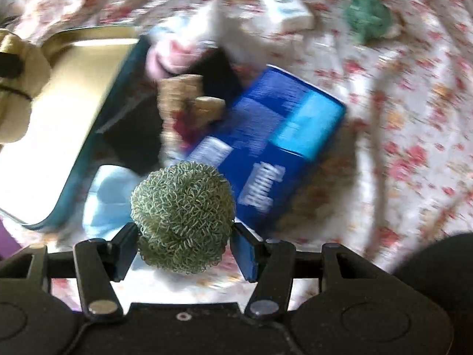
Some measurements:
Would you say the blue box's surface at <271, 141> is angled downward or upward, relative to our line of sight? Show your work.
Normal (right, down, forward): [-0.02, -0.40, -0.92]
Result: Up.
